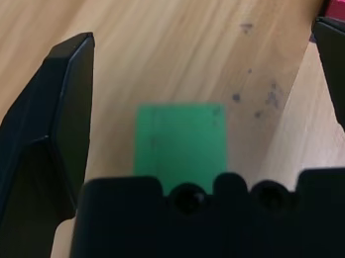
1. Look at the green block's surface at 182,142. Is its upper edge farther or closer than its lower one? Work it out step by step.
Normal (right, down, forward): [-0.15, -0.20, -0.97]
Result: Farther.
